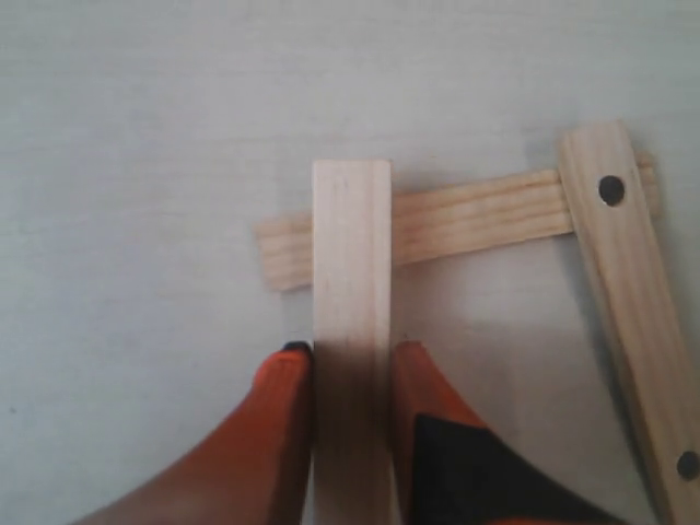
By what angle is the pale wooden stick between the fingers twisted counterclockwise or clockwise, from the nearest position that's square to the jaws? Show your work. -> Ends: upper x=352, y=161; lower x=352, y=524
Axis, lower to upper (right, down, forward): (0.00, -1.00, 0.00)
Fingers: (0.00, -0.39, 0.92)
Result: 0°
